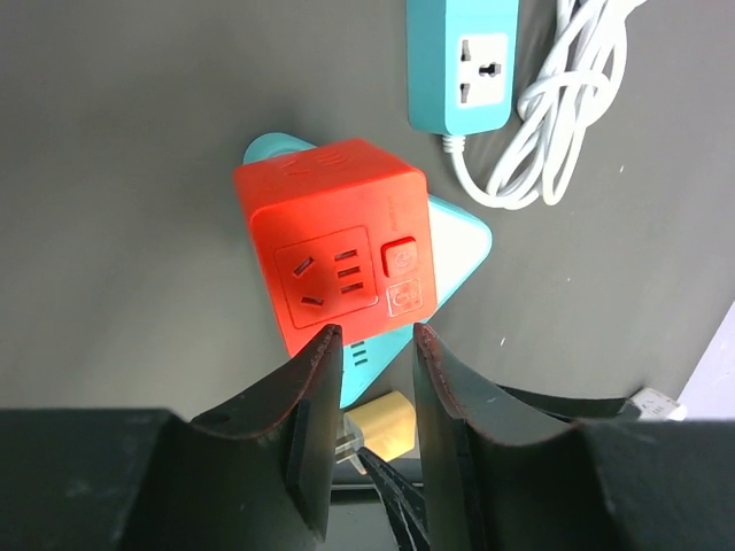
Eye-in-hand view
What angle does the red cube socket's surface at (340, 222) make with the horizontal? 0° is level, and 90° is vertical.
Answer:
15°
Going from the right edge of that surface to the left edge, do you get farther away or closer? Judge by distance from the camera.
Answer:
Closer
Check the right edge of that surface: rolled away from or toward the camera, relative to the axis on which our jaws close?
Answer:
Away
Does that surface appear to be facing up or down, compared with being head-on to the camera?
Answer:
Down
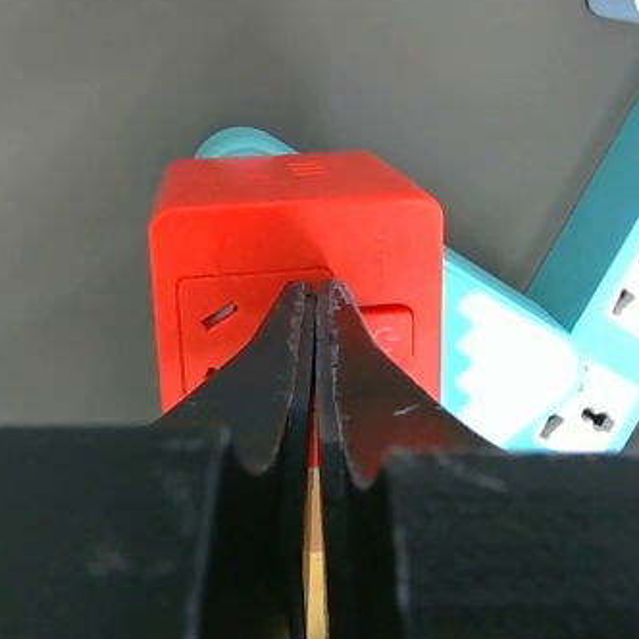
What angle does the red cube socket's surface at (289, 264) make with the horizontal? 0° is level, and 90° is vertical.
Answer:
9°
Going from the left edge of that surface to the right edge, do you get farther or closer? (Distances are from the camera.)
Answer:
Farther
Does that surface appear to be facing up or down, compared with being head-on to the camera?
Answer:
Down
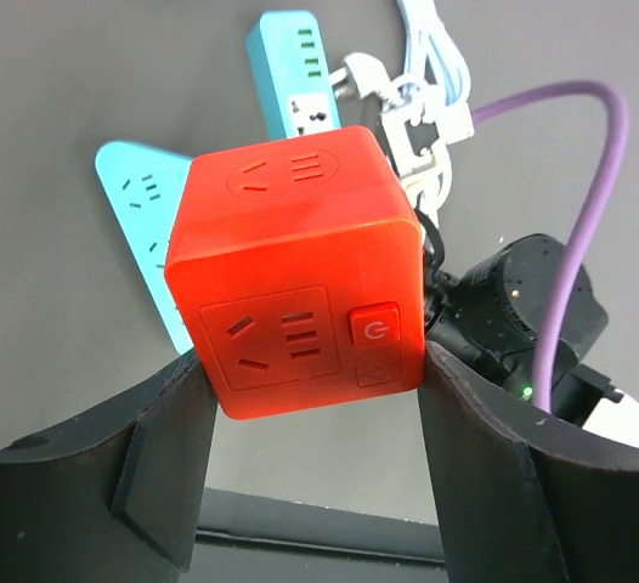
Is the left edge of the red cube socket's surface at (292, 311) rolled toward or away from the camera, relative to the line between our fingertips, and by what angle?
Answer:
Toward by 6°
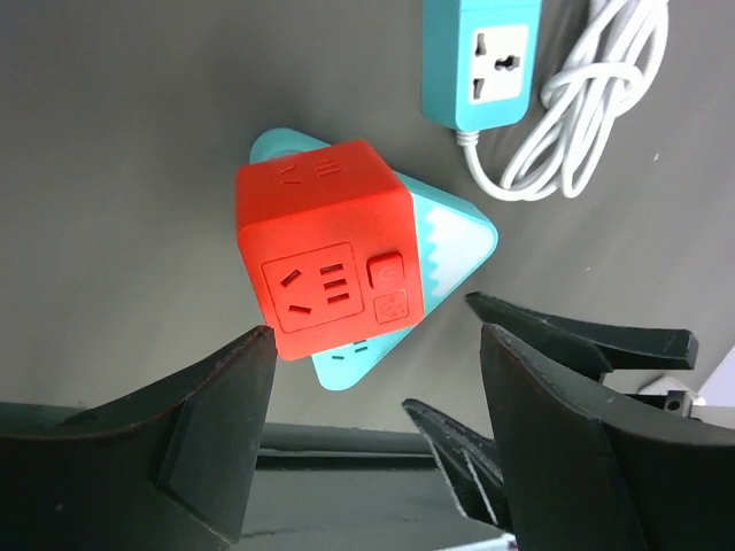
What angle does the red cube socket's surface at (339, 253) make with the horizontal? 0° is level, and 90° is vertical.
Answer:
14°
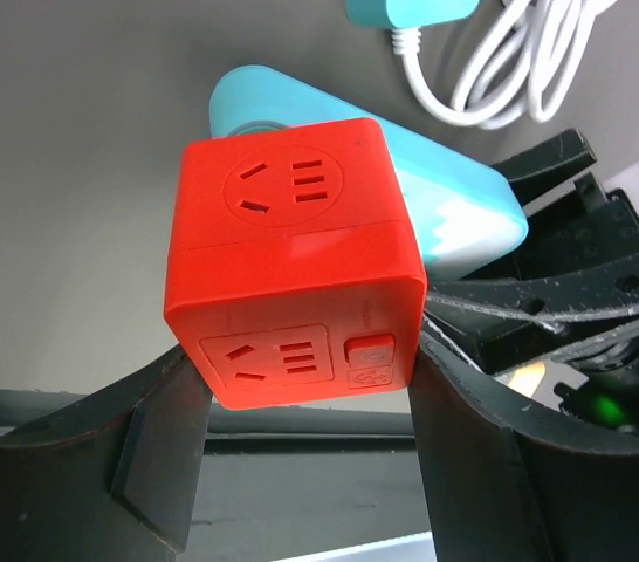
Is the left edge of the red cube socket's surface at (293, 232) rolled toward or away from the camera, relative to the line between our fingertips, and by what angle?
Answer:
Away by 3°
